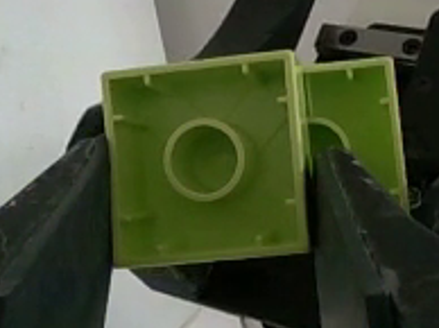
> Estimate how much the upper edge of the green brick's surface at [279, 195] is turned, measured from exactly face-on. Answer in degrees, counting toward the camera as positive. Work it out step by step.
Normal (right, down, forward): [-0.11, -0.05, -0.99]
Result: -1
